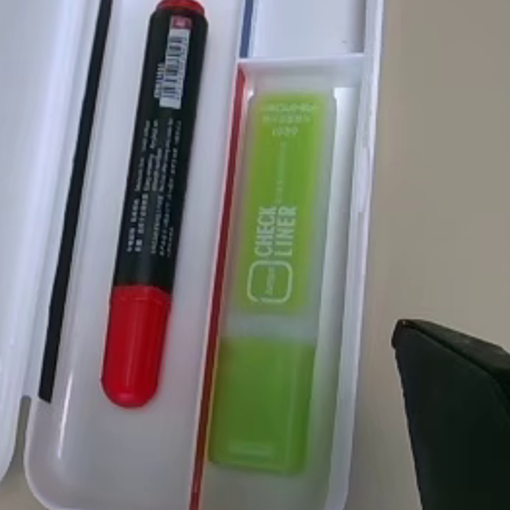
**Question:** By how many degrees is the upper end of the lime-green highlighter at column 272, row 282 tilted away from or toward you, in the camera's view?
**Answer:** 15 degrees away.

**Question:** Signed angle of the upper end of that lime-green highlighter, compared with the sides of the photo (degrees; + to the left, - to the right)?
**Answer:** -6

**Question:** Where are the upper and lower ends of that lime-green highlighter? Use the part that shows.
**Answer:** column 293, row 90 and column 251, row 469

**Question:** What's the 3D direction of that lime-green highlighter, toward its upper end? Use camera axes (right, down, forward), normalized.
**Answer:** (0.10, -0.96, 0.28)

